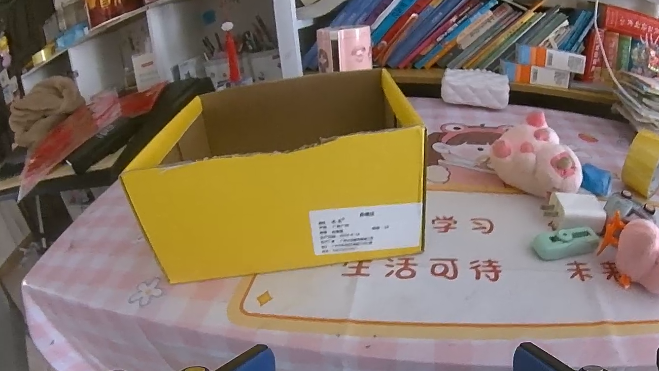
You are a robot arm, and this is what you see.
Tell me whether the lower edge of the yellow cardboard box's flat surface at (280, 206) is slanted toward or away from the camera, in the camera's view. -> Away from the camera
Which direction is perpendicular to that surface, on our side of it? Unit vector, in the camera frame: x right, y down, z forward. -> x=0.02, y=0.49, z=-0.87
